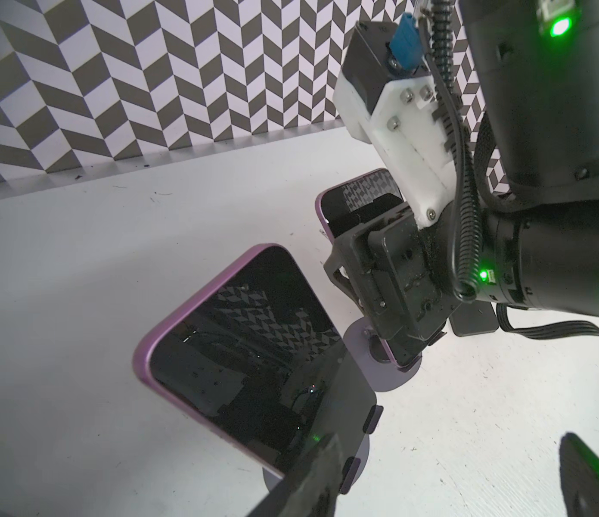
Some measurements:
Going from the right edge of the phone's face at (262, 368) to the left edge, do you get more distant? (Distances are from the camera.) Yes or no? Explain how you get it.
Normal (right, down, forward): x=0.69, y=0.05, z=-0.72
Result: no

